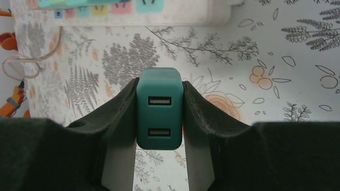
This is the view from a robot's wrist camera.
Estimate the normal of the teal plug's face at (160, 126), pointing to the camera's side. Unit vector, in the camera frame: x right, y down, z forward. x=0.07, y=0.33, z=-0.94
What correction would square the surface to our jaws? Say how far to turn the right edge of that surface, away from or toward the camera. Turn it toward the camera by 2°
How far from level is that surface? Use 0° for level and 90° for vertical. 47°
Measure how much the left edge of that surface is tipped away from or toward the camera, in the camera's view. Toward by 2°
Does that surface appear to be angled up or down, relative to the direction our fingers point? Up
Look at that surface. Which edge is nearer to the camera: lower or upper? Upper
